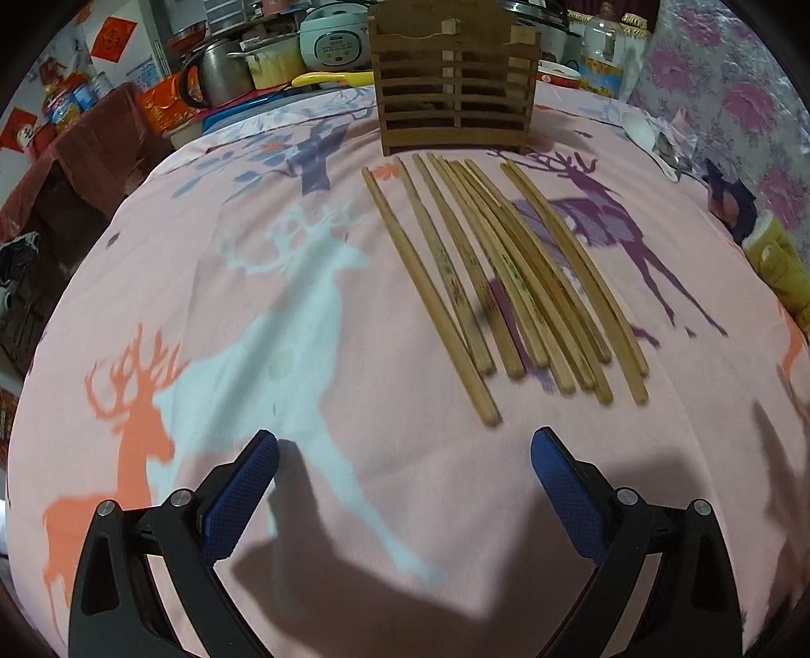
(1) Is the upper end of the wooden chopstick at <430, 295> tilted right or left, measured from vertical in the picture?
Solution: left
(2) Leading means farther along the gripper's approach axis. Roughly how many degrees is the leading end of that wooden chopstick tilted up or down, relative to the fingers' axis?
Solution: 42° up
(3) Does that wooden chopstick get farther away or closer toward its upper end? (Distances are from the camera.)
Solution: farther away
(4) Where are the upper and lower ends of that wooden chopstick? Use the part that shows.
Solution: <361, 168> and <493, 426>
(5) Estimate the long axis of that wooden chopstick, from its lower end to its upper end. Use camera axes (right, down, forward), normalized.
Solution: (-0.32, -0.77, 0.55)
